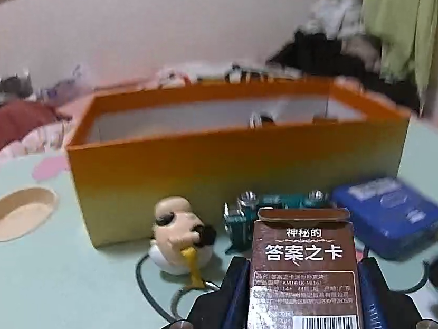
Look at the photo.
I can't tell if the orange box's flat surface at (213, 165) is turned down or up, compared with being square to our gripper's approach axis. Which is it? Down
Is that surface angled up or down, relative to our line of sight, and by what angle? Down by 25 degrees
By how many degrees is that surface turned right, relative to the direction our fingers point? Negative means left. 27
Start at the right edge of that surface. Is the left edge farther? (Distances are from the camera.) No
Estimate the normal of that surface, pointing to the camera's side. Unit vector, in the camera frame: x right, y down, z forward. x=0.25, y=0.41, z=-0.88
